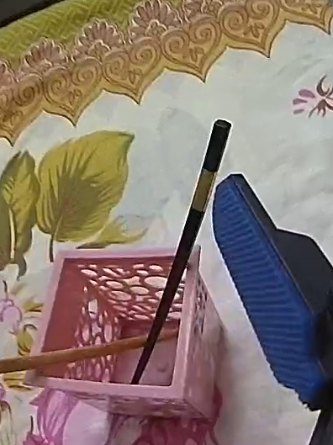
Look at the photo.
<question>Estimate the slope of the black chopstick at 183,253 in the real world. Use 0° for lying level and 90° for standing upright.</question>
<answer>50°.</answer>
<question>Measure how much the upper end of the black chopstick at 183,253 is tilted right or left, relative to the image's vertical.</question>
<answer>19° right.</answer>
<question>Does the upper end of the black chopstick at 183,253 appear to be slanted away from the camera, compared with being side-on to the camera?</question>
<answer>No.</answer>
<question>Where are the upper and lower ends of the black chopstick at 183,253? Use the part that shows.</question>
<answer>223,119 and 134,384</answer>
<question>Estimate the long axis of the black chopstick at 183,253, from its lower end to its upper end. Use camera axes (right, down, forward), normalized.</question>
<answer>[0.23, -0.82, -0.52]</answer>
